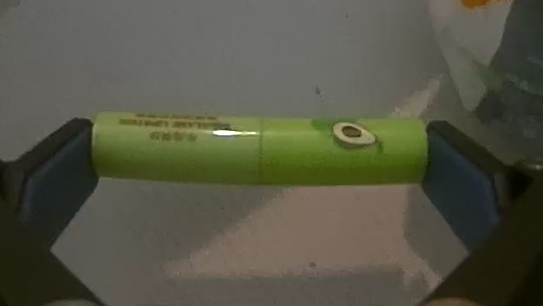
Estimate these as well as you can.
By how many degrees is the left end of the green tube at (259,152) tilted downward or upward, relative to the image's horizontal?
up by 1 degree
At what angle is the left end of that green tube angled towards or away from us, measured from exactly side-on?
towards by 1 degree
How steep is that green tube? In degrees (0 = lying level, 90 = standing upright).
2 degrees
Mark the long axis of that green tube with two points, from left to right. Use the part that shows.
(91,145) and (426,151)
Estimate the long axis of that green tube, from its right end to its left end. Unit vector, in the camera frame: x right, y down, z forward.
(-1.00, -0.01, -0.03)
